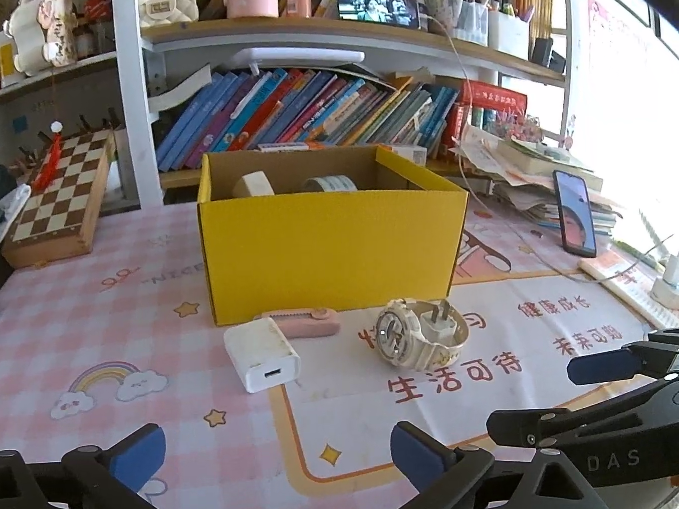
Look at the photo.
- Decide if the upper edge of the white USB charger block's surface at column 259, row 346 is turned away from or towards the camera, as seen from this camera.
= away from the camera
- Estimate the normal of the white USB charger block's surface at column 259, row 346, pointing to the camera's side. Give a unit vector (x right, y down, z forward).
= [0.03, -0.87, -0.49]
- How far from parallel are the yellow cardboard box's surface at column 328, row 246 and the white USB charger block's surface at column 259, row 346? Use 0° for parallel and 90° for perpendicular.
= 89 degrees
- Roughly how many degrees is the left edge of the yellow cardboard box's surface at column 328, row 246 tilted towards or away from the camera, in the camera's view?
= towards the camera by 18 degrees
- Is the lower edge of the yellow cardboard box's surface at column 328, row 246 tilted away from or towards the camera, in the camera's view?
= away from the camera
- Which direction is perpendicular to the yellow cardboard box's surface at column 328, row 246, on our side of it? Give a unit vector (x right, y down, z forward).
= [0.29, 0.46, -0.84]
